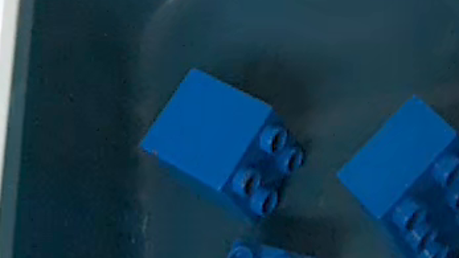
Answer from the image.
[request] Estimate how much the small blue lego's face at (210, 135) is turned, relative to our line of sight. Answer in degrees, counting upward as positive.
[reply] 28
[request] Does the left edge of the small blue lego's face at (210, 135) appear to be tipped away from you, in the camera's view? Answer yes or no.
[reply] yes
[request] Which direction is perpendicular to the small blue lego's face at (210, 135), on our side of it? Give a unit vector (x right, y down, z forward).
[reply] x=-0.38, y=-0.43, z=-0.82
